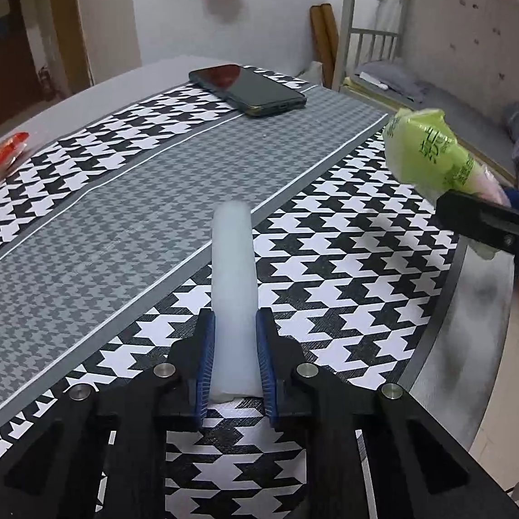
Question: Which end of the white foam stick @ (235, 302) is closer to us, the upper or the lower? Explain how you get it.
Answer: Ends: lower (239, 402); upper (230, 201)
Axis, upper to lower (right, down, forward): (0.09, 0.83, -0.55)
Result: The lower end.

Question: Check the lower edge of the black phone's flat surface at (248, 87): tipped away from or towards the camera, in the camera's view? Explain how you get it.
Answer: Normal (right, down, forward): (0.05, -0.56, -0.83)
Result: Towards the camera.

